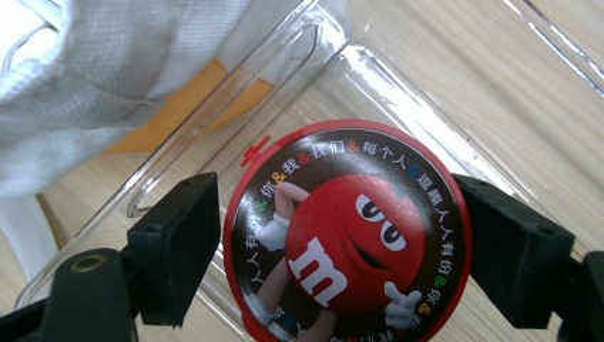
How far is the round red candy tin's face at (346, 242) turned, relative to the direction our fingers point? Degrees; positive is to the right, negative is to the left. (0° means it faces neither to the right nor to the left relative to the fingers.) -1
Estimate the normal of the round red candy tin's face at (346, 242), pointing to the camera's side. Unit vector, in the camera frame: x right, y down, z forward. [-0.01, 0.00, -1.00]
